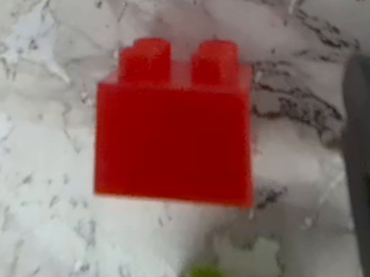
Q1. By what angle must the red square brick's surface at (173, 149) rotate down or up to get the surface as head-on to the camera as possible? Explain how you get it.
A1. Normal (right, down, forward): [-0.04, 0.33, -0.94]
Result: turn it up by 20°

